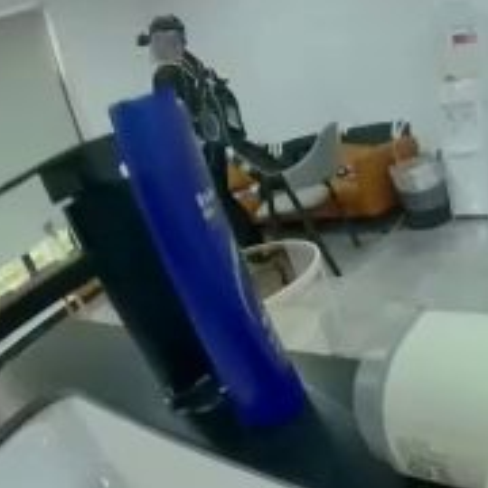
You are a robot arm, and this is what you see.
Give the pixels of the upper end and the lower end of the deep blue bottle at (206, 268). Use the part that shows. (145, 93) and (281, 423)
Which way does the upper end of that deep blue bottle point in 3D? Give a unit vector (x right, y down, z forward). (-0.33, -0.92, -0.21)
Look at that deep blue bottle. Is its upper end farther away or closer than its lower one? closer
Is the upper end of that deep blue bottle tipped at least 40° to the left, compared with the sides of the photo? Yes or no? no
